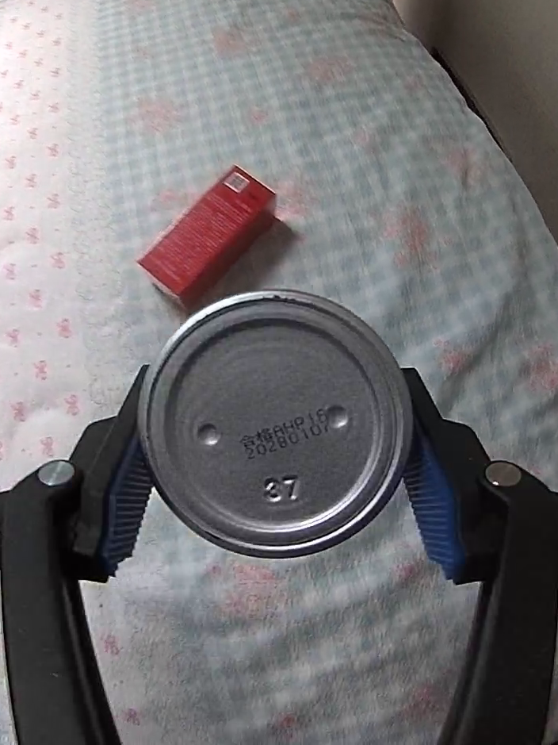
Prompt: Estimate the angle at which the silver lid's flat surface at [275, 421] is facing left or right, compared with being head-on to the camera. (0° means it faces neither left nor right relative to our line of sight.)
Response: Left by 3°

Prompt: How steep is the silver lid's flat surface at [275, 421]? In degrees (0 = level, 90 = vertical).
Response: 13°

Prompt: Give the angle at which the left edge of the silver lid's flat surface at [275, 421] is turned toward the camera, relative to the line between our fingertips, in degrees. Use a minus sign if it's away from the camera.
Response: -3

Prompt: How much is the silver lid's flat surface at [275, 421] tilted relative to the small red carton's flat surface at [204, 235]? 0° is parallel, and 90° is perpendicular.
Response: 11°

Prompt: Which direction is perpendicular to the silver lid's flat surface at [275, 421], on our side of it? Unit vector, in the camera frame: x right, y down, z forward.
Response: (-0.04, 0.03, -1.00)

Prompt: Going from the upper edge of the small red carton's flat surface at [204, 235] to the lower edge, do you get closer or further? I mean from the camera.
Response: Closer

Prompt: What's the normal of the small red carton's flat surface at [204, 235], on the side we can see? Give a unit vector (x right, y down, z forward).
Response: (0.02, -0.15, -0.99)

